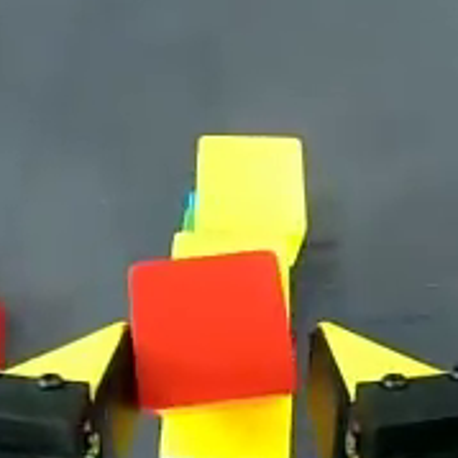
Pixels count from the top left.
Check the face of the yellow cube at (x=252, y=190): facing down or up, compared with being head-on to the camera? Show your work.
Normal (right, down, forward): [-0.03, -0.37, -0.93]
Result: up
